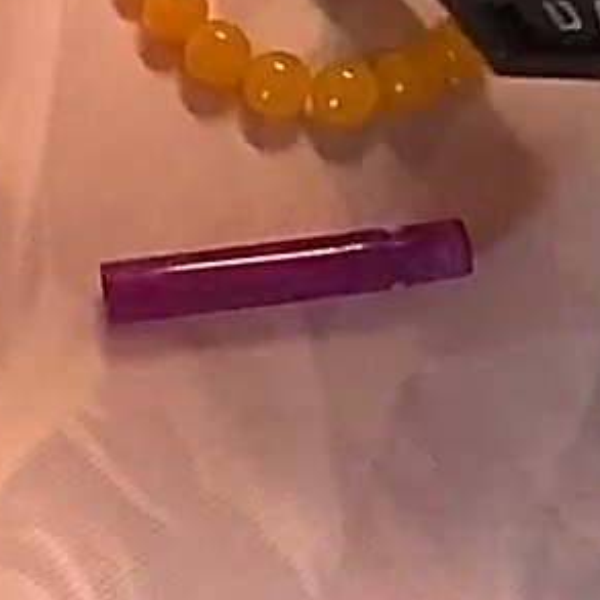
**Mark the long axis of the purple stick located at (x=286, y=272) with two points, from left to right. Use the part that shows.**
(x=102, y=296) and (x=471, y=246)

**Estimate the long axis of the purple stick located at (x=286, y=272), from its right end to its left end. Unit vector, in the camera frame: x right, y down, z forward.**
[-0.98, 0.14, -0.12]

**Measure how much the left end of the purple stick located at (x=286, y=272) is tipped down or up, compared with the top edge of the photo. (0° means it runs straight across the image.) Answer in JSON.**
{"direction": "down", "degrees": 8}

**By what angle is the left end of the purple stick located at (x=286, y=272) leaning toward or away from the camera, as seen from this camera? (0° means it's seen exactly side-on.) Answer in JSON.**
{"direction": "toward", "degrees": 7}

